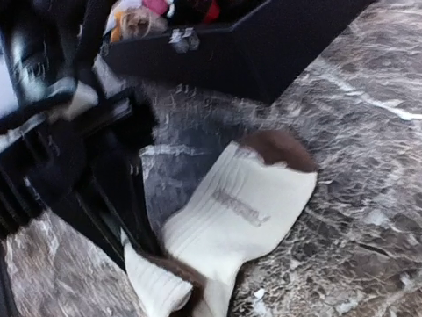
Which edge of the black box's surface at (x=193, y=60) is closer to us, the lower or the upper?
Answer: upper
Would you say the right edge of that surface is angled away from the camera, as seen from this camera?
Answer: no
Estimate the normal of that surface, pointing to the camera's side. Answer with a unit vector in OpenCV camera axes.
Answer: x=-0.62, y=0.75, z=-0.24
